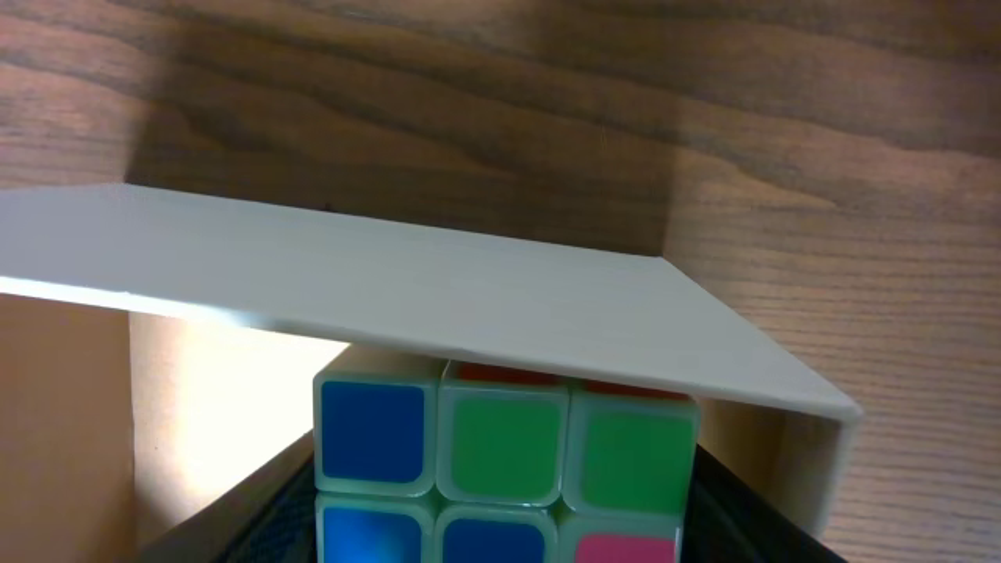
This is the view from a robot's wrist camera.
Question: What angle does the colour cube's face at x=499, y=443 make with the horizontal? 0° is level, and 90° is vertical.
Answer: 6°

